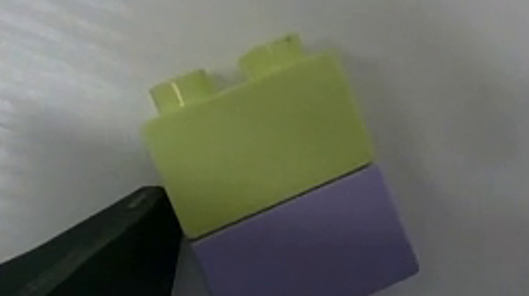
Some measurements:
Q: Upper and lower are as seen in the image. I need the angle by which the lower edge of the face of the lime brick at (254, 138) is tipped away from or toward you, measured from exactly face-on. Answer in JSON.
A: {"direction": "none", "degrees": 0}
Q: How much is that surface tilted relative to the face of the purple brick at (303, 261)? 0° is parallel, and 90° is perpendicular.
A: 8°
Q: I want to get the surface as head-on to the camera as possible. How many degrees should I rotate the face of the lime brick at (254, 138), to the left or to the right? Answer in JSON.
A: {"turn": "none", "degrees": 0}
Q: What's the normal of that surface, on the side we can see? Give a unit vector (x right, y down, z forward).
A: x=0.01, y=0.01, z=-1.00
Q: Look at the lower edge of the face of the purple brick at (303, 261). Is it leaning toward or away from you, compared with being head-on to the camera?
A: away
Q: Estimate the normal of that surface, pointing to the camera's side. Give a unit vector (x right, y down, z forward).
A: x=0.05, y=0.13, z=-0.99
